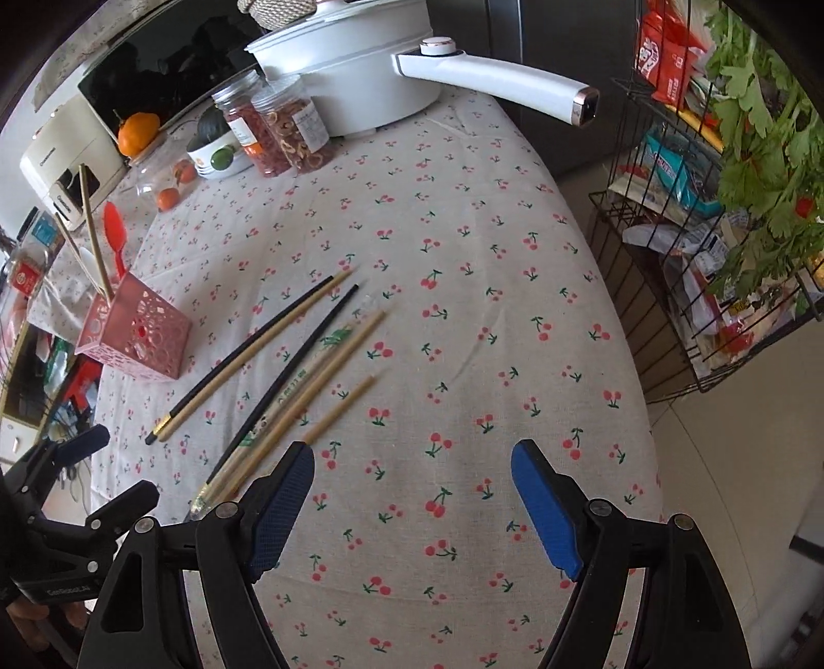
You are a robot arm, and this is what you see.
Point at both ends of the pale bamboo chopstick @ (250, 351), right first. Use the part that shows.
(352, 271) and (159, 440)

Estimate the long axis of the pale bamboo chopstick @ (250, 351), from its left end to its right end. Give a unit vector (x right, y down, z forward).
(0.79, -0.60, 0.14)

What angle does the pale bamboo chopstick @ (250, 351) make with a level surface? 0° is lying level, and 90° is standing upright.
1 degree

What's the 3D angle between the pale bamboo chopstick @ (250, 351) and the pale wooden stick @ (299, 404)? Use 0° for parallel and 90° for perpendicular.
12 degrees

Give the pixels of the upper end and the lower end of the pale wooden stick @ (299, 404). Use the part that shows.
(383, 310) and (222, 501)

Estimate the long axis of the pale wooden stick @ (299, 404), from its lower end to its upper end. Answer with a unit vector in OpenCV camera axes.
(0.65, -0.73, 0.23)

